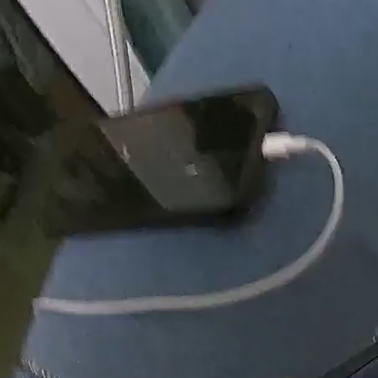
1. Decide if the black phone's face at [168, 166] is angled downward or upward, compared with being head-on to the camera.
upward
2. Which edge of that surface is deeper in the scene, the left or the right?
the left edge
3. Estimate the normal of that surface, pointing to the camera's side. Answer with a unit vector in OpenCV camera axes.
[-0.56, -0.52, -0.65]
